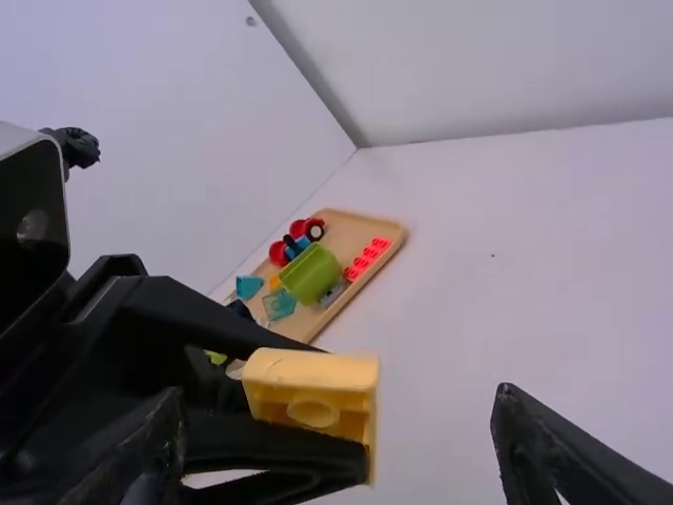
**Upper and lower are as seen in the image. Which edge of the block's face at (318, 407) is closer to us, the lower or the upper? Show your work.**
Normal (right, down, forward): [-0.16, 0.58, -0.80]
Result: the upper edge

